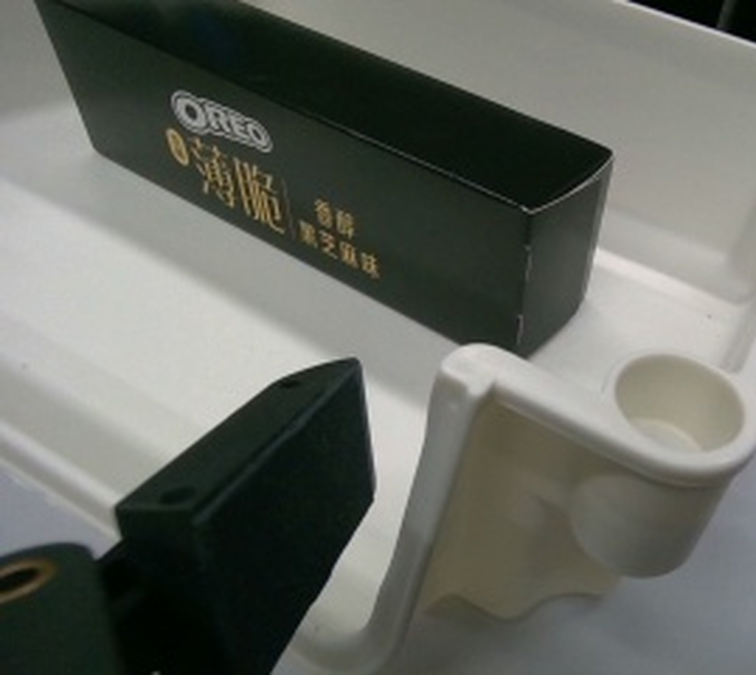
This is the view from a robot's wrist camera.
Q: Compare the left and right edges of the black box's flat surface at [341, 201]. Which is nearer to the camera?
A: the right edge
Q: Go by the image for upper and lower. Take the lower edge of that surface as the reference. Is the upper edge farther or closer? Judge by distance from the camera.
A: closer
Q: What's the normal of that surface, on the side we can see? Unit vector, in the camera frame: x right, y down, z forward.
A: (-0.67, 0.53, -0.52)
